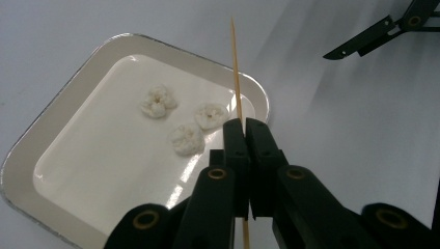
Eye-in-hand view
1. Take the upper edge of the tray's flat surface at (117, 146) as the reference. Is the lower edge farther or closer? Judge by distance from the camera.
closer
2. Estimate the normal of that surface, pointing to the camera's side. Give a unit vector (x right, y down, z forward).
x=-0.03, y=-0.37, z=-0.93
